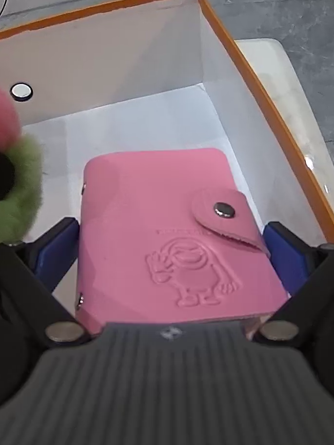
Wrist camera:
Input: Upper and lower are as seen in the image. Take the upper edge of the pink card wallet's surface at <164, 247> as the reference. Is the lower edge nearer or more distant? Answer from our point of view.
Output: Nearer.
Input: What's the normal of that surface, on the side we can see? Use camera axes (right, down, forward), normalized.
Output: [0.06, -0.68, -0.73]
